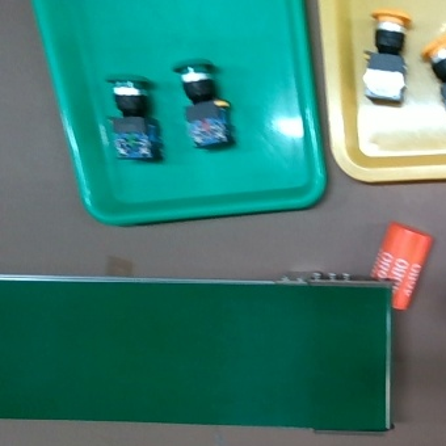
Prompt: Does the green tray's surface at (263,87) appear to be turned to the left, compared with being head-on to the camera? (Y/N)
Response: Y

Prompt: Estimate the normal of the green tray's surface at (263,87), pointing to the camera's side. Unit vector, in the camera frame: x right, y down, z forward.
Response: (-0.39, 0.07, -0.92)

